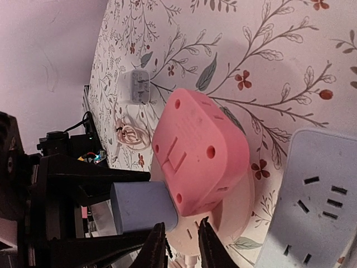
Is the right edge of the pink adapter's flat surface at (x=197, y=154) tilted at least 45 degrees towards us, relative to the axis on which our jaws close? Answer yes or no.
yes
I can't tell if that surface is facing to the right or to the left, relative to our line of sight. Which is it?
to the left
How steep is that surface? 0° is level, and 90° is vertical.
10 degrees
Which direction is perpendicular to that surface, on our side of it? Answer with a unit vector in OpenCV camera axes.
[-0.84, -0.06, -0.54]
